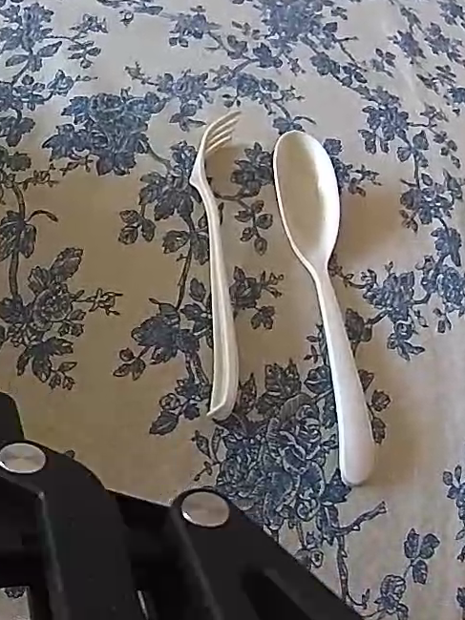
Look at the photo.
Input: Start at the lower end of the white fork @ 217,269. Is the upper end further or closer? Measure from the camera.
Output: Further.
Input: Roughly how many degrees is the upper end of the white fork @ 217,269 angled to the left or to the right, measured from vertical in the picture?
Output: Left by 7°.
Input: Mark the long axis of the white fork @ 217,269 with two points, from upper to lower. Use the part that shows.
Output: 191,120 and 229,420
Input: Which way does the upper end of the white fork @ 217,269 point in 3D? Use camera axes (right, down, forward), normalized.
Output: x=-0.12, y=-0.87, z=0.48
